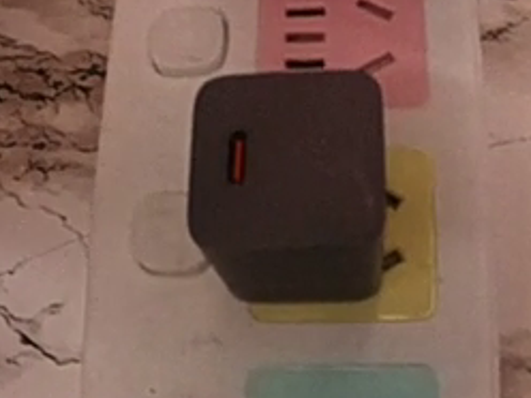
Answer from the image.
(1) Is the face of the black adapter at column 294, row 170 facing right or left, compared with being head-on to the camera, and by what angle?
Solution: left by 7 degrees
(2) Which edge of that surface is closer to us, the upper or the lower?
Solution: the lower edge
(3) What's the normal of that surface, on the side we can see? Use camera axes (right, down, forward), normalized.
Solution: x=-0.16, y=-0.35, z=-0.92
